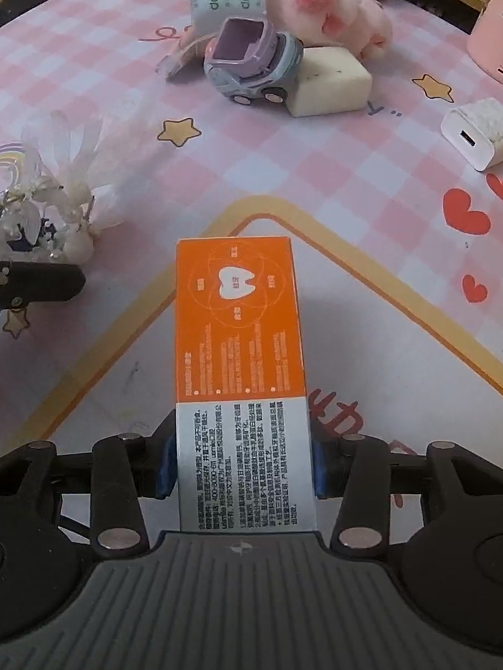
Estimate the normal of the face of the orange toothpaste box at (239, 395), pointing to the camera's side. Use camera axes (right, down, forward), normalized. (0.02, -0.31, -0.95)
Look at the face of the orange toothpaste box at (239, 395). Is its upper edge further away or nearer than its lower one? Further away.
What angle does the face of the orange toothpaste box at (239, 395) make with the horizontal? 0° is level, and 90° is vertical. 2 degrees.
